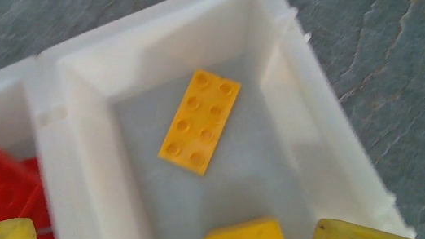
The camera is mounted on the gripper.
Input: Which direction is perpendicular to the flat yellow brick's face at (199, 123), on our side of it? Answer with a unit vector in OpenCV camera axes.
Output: x=0.01, y=-0.20, z=-0.98
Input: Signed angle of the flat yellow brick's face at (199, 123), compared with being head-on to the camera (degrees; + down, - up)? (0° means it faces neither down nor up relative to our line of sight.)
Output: -11
